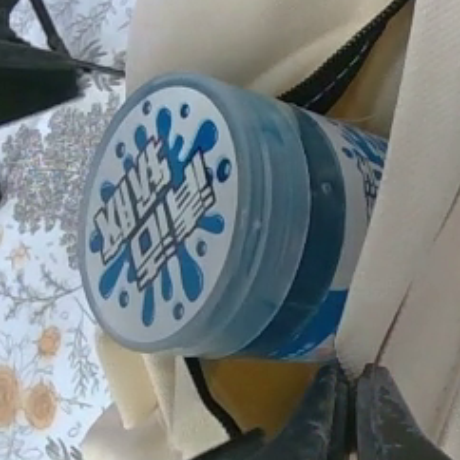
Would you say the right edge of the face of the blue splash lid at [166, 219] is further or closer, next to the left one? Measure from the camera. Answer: closer
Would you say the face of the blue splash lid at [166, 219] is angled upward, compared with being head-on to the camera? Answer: yes
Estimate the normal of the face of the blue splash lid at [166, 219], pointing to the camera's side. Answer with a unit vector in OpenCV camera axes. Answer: (-0.74, -0.17, -0.65)
